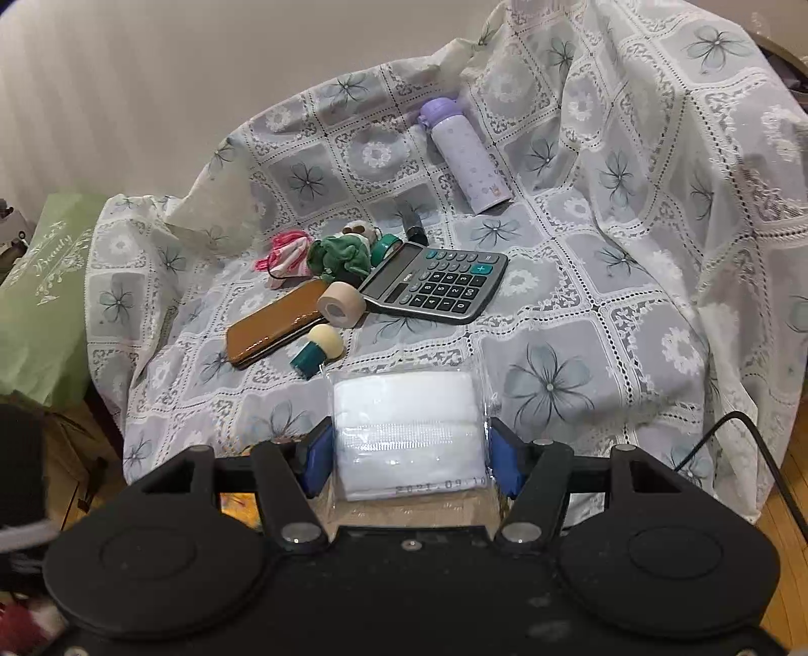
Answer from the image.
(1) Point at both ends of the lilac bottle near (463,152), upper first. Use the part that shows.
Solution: (433,98) and (492,207)
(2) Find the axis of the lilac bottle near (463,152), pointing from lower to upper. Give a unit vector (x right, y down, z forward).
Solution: x=-0.43, y=-0.90, z=-0.10
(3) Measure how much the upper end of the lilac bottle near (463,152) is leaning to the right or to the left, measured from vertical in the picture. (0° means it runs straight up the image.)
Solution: 28° left.
